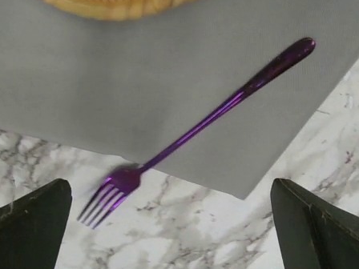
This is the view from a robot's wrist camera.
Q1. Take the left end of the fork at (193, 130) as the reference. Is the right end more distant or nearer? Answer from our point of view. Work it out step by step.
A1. Ends: right (312, 40); left (76, 219)
Axis, left to right (right, down, forward): x=0.72, y=-0.56, z=-0.42
Result: Nearer.

